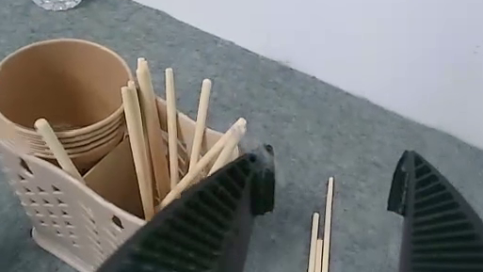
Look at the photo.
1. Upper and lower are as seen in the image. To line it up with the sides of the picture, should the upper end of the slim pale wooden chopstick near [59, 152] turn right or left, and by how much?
Turn it 34 degrees right.
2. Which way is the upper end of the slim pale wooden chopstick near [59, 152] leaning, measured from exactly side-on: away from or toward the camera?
Toward.
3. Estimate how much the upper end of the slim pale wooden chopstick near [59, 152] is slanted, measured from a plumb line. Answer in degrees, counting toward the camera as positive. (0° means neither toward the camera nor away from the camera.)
-16
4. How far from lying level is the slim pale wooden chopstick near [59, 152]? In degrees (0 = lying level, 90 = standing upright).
70 degrees.
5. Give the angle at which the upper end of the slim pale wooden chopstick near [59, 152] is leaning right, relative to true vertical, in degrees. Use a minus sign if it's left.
-12
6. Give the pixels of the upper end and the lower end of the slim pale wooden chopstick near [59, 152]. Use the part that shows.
[37, 119] and [80, 184]
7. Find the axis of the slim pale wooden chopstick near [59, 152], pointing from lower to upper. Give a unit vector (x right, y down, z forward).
(-0.22, -0.71, -0.66)
